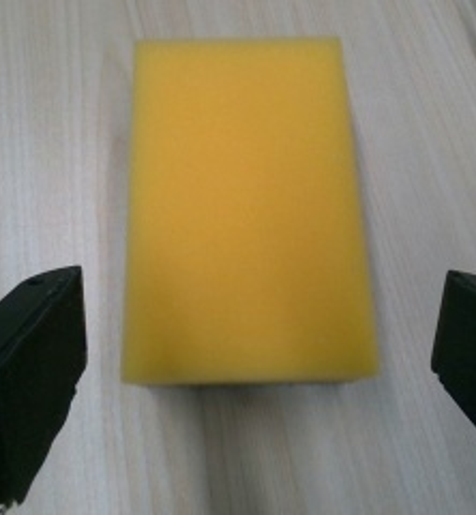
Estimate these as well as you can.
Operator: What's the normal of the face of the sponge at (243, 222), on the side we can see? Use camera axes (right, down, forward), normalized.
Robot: x=0.04, y=-0.27, z=-0.96
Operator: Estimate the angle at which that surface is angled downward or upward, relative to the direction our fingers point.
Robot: 34 degrees upward
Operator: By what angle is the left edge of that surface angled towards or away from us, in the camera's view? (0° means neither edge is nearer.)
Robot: 3 degrees towards us
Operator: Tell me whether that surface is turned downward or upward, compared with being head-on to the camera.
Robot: upward
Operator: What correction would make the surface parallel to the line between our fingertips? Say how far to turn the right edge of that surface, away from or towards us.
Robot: turn it 1 degree away from us
